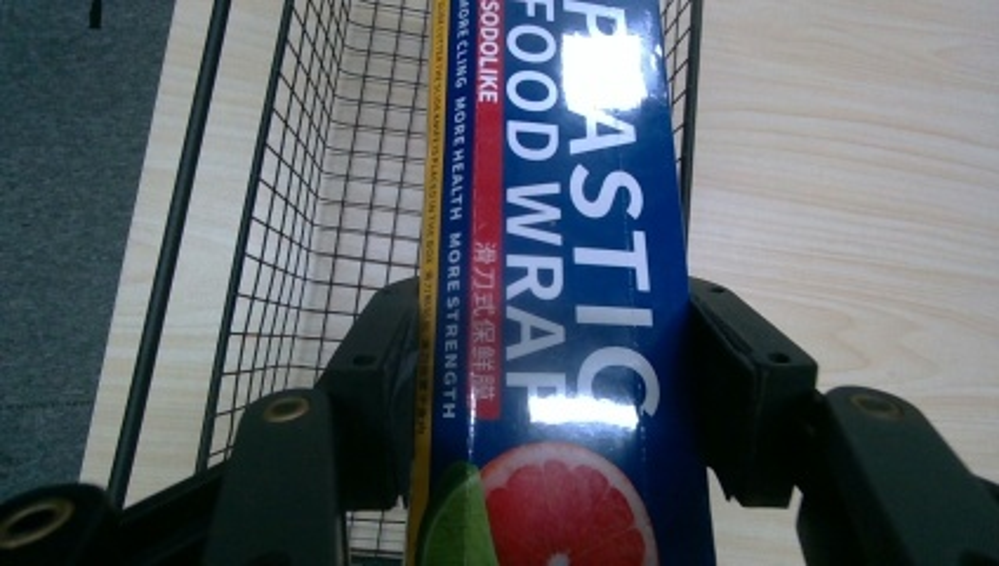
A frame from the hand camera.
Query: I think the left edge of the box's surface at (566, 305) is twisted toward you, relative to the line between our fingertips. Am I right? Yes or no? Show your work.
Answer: Normal (right, down, forward): [0.15, -0.29, -0.95]
Line between the fingertips: [1.00, 0.00, 0.00]
Result: Yes.
